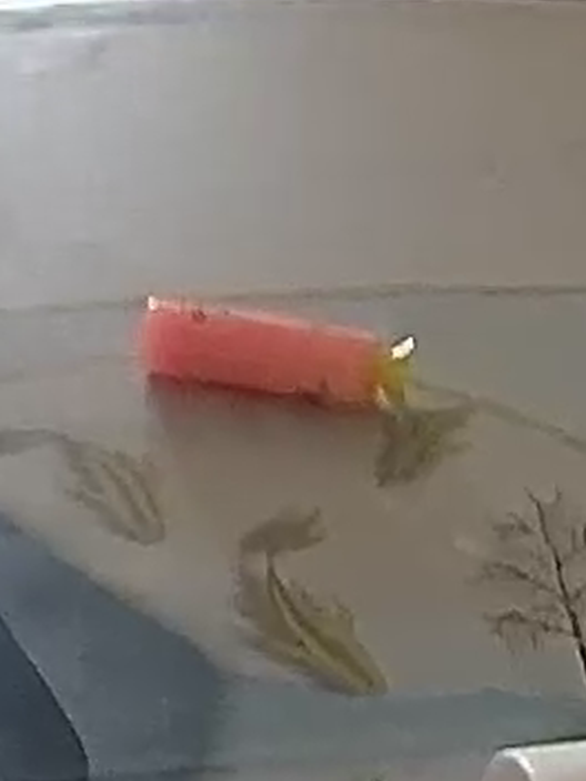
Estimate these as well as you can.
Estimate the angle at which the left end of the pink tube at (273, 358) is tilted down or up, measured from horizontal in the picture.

Up by 9 deg.

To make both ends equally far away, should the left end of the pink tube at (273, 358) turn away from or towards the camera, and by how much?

Turn it towards the camera by 7 deg.

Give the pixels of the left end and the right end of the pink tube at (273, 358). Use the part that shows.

(136, 339) and (410, 380)

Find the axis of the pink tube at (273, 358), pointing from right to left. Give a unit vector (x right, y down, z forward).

[-0.98, -0.16, 0.11]

